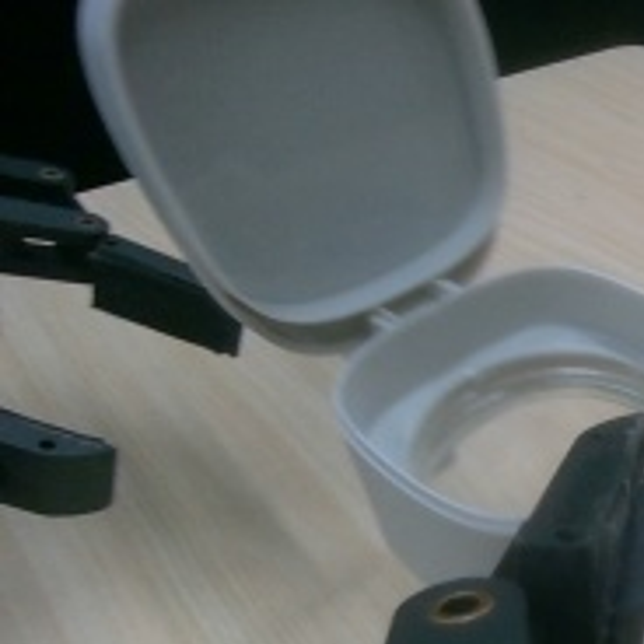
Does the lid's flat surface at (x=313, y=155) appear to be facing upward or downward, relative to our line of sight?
Down

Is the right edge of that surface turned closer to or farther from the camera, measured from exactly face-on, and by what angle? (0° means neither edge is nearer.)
31° farther

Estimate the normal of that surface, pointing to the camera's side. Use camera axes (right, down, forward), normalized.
[0.51, 0.32, -0.80]

